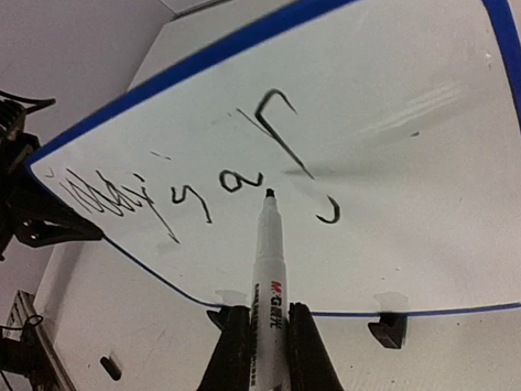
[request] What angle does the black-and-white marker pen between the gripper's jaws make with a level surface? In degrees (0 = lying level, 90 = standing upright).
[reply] 25°
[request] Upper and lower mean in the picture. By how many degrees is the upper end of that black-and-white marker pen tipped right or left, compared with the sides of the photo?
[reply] 1° right
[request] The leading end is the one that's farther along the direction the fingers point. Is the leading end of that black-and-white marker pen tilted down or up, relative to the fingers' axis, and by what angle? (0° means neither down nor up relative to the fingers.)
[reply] 6° down
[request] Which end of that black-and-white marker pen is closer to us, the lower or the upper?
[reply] Lower
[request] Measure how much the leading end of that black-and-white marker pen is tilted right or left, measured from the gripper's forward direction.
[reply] 0°
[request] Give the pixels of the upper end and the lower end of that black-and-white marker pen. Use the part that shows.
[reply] [271, 189] and [269, 390]
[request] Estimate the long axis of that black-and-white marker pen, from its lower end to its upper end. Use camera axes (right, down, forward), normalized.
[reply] [0.03, -0.51, 0.86]
